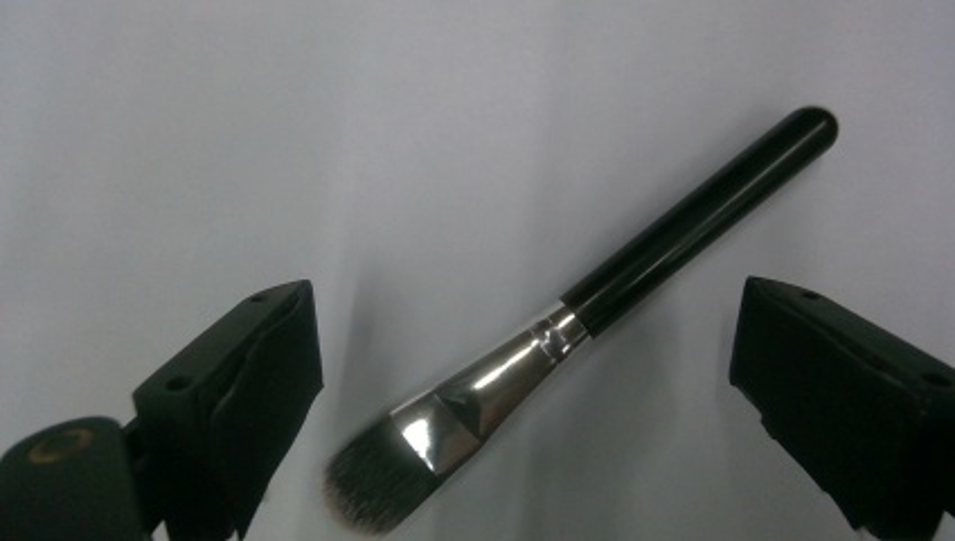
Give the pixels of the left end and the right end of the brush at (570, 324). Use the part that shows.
(335, 516) and (828, 112)
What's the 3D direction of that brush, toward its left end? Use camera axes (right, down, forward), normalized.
(-0.78, 0.63, -0.03)
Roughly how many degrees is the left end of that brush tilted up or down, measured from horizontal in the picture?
down by 39°
